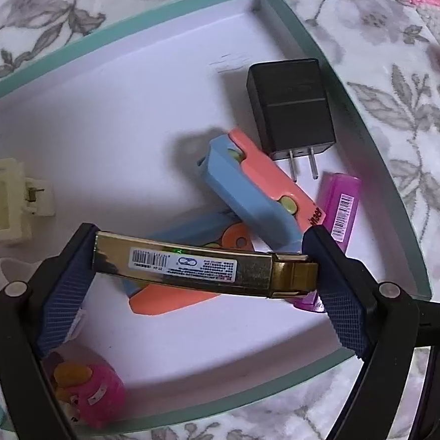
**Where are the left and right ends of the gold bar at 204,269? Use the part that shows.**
93,249 and 316,279

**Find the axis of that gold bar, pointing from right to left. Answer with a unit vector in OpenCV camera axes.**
x=-0.99, y=-0.12, z=0.03

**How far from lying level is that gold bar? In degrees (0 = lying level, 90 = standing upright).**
2°

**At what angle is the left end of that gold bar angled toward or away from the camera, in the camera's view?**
Away from the camera by 4°

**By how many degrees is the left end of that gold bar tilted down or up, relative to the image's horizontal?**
Up by 8°

